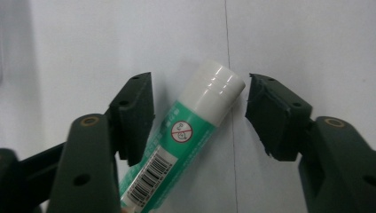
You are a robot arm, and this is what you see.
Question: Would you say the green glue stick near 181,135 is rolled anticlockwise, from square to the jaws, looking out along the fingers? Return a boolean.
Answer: False

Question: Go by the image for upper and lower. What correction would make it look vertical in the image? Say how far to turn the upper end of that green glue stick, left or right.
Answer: Turn it 33 deg left.

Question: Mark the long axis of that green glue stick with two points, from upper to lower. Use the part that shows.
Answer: 225,67 and 131,212

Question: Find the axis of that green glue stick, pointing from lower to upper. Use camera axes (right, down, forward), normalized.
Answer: (0.54, -0.84, -0.03)

